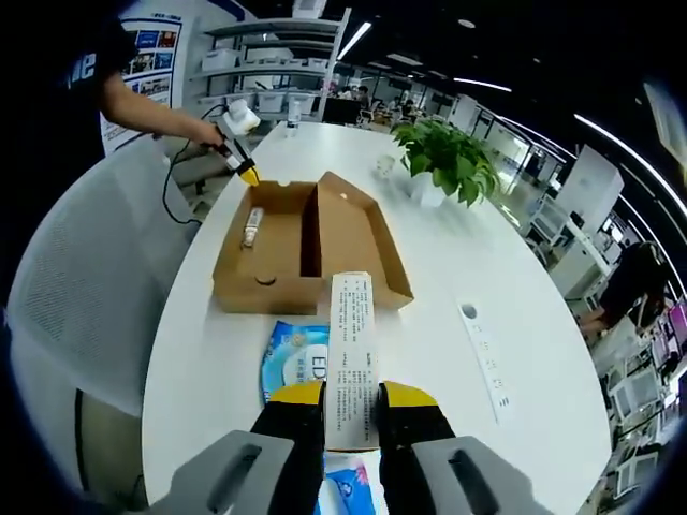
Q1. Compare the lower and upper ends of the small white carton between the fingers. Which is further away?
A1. the upper end

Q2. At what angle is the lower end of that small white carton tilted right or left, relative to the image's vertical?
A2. 1 degree left

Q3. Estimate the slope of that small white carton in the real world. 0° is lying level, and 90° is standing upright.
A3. 0 degrees

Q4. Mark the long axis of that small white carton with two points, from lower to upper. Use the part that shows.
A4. (350, 451) and (353, 273)

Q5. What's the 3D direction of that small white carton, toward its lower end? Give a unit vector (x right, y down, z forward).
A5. x=-0.04, y=0.68, z=-0.73

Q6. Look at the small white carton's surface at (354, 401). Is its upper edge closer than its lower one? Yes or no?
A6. no

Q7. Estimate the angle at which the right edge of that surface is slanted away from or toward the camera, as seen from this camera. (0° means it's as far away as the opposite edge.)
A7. 6 degrees away from the camera

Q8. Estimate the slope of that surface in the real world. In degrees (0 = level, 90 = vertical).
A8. 7 degrees

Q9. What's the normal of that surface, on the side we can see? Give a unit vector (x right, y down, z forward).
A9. x=0.06, y=-0.75, z=-0.66

